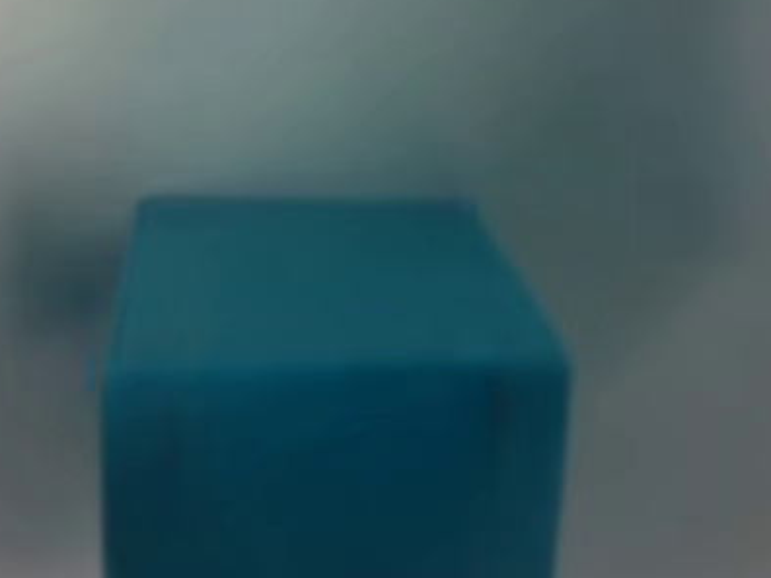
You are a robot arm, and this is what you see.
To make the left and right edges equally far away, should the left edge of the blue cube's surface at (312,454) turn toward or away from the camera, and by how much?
turn it away from the camera by 7°

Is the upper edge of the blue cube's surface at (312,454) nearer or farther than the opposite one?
nearer

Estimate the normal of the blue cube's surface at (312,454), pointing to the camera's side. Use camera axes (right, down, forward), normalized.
x=0.17, y=0.35, z=-0.92

